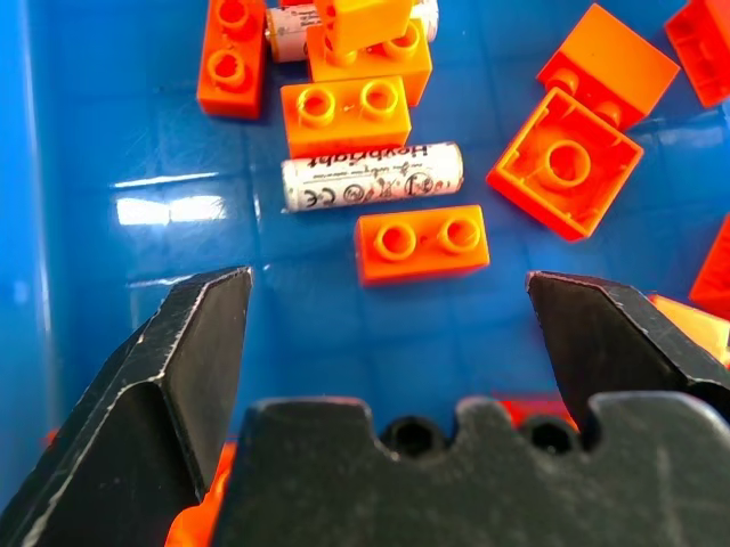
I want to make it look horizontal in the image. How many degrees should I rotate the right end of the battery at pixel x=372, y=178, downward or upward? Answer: Turn it down by 8 degrees.
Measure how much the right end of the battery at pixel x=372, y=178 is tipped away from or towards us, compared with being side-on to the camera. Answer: Away by 11 degrees.
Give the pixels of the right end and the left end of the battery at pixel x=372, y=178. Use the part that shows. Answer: x=462, y=165 and x=284, y=190
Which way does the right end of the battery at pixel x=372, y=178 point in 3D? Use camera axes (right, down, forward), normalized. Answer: x=0.98, y=-0.16, z=0.13
